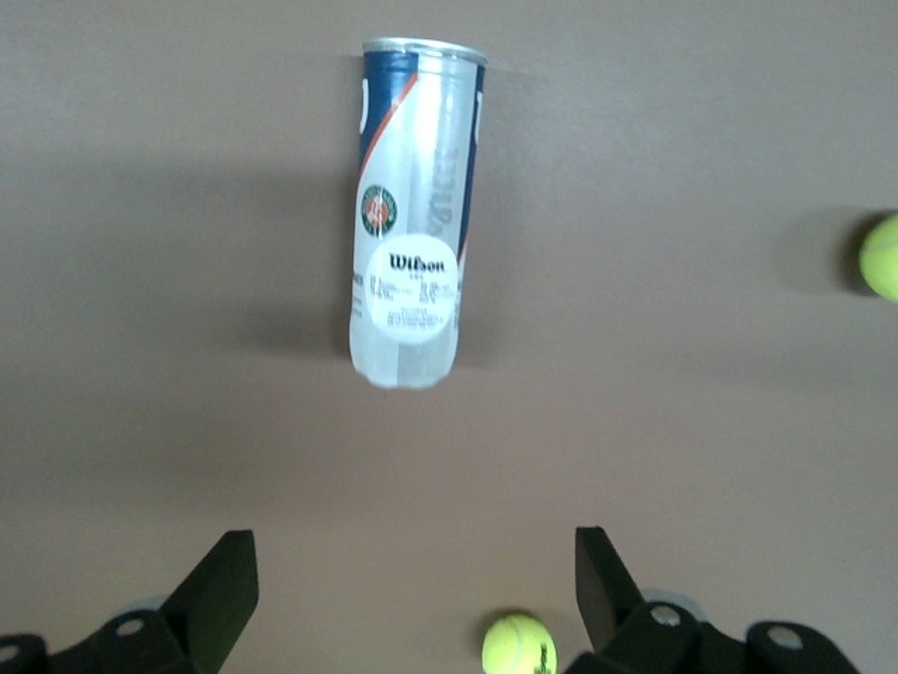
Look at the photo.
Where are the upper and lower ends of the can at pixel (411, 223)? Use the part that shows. (424, 39) and (399, 388)
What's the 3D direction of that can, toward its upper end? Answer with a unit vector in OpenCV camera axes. (0.09, -0.94, -0.33)
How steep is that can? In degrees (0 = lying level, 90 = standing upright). 1 degree
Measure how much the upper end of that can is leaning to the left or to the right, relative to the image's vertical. right by 4 degrees
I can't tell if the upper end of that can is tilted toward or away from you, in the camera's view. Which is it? toward
